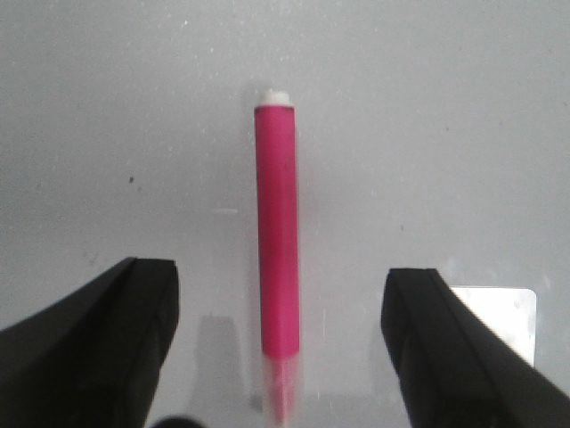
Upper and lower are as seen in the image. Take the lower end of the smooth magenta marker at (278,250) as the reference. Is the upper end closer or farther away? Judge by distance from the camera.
Closer.
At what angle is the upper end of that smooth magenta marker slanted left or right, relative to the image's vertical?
Left by 2°.
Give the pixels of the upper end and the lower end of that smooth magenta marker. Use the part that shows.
(273,91) and (283,427)
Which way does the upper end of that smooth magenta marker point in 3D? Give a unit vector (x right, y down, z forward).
x=-0.03, y=-0.99, z=-0.13
